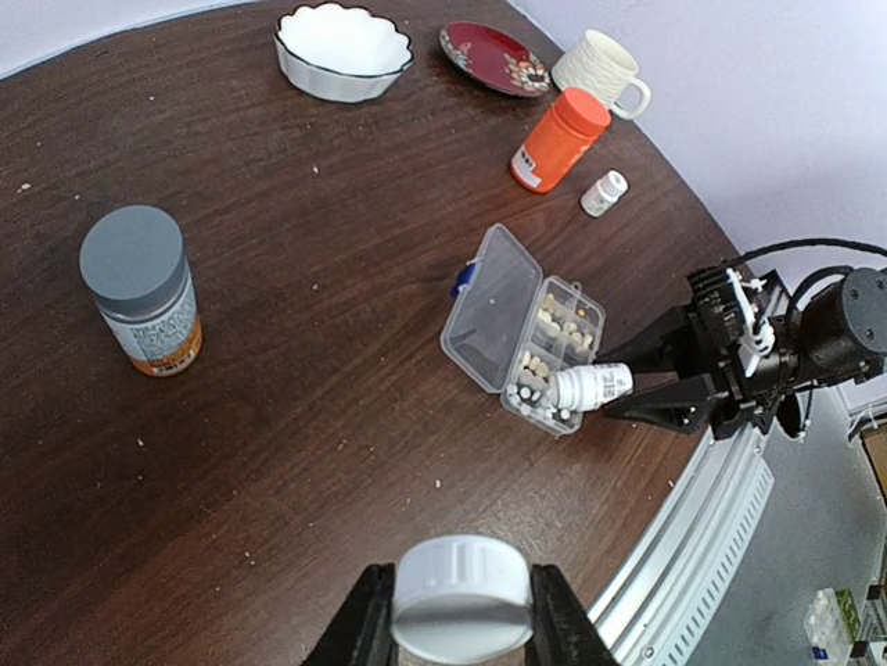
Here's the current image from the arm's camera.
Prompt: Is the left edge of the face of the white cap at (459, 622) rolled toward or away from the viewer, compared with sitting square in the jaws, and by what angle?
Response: toward the viewer by 1°

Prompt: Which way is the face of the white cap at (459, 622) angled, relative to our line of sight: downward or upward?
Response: downward

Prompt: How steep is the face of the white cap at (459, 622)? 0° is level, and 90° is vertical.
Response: 50°

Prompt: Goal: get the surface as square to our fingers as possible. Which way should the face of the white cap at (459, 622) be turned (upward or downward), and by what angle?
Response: turn it downward by 2°

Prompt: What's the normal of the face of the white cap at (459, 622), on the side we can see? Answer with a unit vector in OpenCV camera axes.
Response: (-0.01, 0.36, -0.93)

